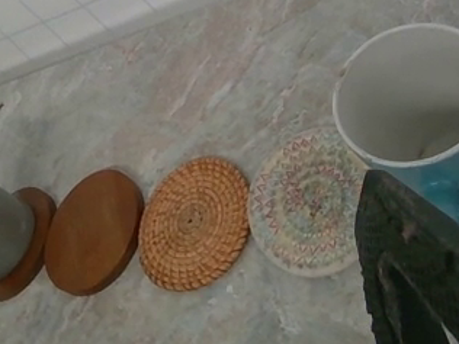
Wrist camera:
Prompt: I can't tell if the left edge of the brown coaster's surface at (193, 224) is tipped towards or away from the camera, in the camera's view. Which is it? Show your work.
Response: Normal (right, down, forward): (-0.52, -0.43, -0.74)
Result: away from the camera

